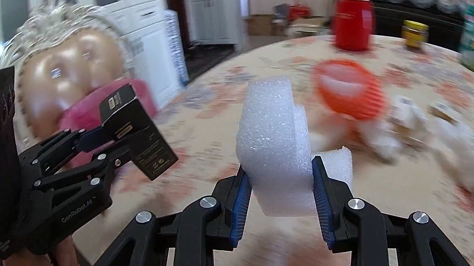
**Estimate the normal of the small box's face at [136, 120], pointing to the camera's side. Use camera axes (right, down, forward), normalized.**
x=0.61, y=0.48, z=-0.64

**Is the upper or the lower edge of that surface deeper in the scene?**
Lower.

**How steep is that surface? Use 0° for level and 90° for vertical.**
86°.

